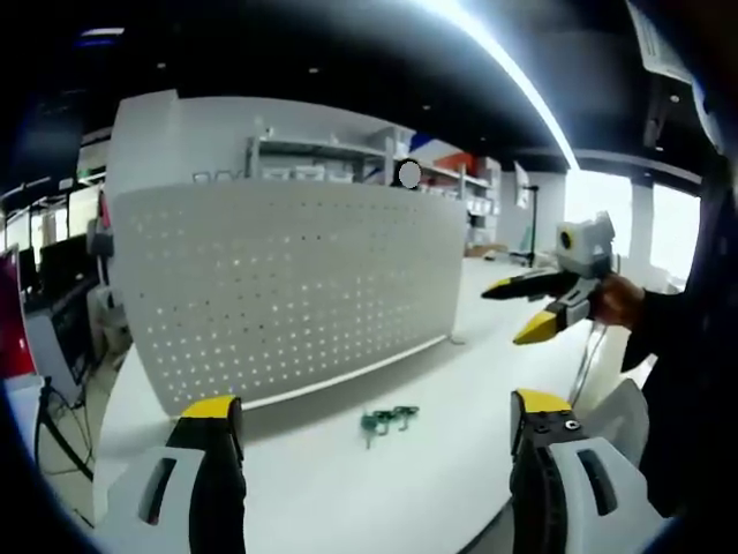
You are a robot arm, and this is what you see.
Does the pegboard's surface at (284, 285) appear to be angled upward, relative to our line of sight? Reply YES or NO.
NO
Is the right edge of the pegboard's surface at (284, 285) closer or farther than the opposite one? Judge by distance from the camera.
farther
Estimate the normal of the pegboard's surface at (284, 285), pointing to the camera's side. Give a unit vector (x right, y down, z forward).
(0.57, 0.23, -0.79)
